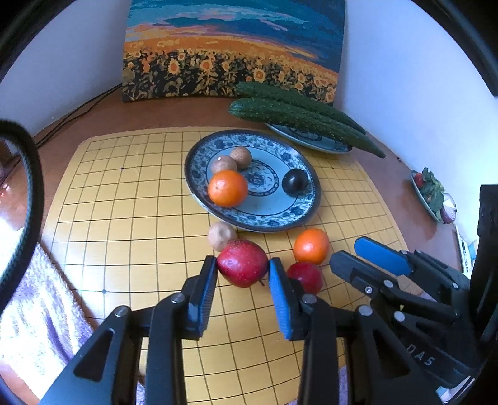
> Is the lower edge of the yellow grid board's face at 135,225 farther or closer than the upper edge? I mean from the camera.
closer
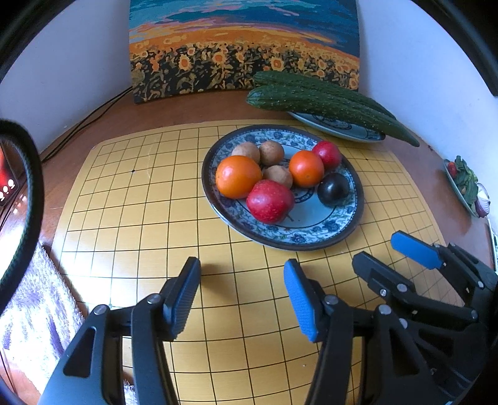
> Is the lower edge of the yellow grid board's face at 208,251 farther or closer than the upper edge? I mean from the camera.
closer
